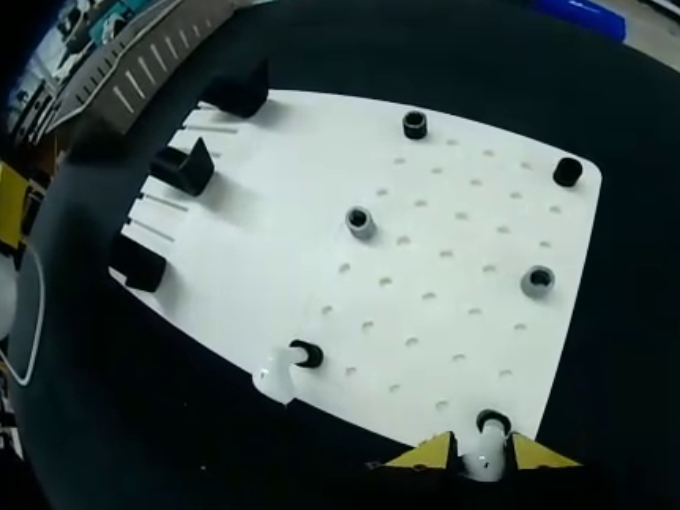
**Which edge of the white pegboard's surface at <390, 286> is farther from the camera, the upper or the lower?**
Upper.

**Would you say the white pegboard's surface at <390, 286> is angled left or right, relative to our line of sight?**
Left.

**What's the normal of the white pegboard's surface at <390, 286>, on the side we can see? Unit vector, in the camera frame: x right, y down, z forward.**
[-0.31, -0.36, -0.88]

